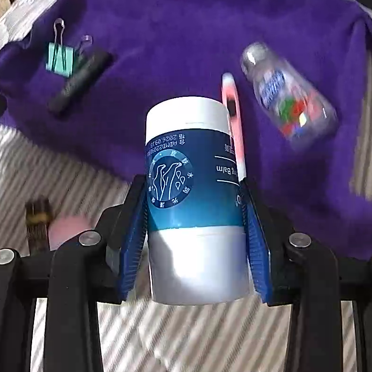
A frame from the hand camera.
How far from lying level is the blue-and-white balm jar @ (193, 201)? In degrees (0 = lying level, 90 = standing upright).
7°

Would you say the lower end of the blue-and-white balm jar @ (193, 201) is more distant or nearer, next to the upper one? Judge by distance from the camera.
nearer

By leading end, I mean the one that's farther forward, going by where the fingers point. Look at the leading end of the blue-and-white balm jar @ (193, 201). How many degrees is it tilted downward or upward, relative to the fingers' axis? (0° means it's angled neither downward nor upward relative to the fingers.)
48° up

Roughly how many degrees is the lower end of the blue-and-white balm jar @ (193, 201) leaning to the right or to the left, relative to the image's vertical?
3° right

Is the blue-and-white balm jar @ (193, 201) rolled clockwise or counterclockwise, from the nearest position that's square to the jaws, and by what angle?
4° CCW

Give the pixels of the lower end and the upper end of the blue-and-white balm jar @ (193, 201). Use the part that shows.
(198, 305) and (188, 96)

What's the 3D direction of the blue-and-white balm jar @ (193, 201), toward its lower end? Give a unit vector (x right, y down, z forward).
[0.03, 0.98, -0.22]

